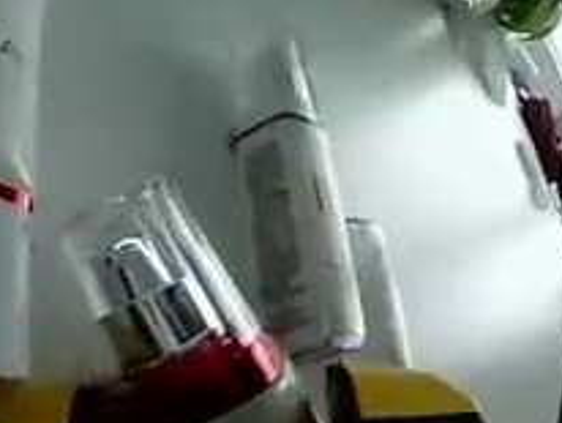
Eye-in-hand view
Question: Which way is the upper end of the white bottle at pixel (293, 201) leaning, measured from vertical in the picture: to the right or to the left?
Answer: to the left

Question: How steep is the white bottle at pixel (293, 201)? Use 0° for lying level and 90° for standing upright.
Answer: 0 degrees

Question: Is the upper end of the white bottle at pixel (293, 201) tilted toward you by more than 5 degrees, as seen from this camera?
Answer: no

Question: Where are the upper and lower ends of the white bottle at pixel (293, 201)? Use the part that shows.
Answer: (263, 44) and (319, 358)

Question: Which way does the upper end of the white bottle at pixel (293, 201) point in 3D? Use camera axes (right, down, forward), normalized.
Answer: [-0.16, -0.93, 0.34]

